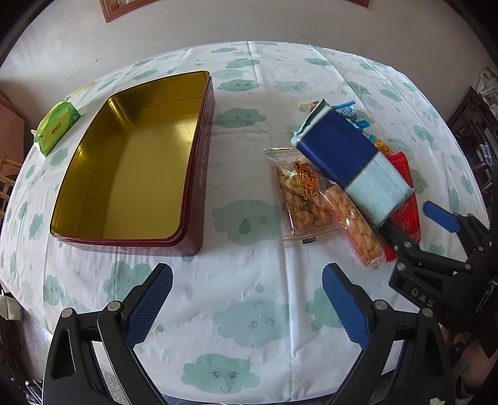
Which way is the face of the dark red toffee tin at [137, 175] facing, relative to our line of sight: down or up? up
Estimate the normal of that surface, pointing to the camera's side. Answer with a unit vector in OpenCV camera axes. (0.00, -0.43, -0.90)
